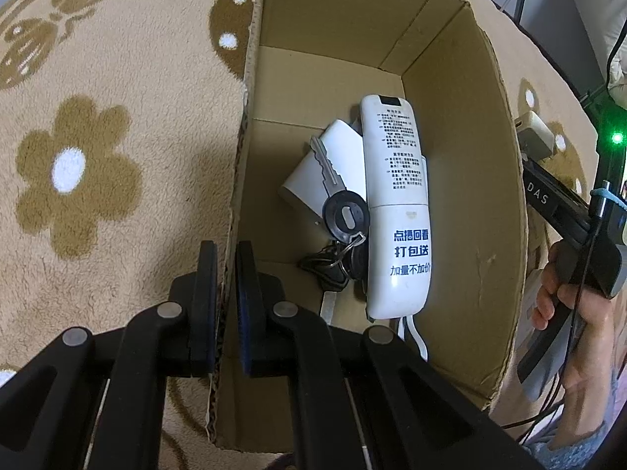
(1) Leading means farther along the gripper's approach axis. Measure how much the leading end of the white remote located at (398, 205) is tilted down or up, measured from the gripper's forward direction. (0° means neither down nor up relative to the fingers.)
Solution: 56° up
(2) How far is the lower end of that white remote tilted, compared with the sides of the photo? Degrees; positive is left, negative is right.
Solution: -3
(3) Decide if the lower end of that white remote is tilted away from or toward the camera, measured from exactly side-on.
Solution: toward
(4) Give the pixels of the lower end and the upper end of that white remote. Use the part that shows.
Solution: (396, 319) and (383, 93)
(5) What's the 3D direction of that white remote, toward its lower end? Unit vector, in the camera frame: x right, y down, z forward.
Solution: (-0.01, 0.99, -0.13)
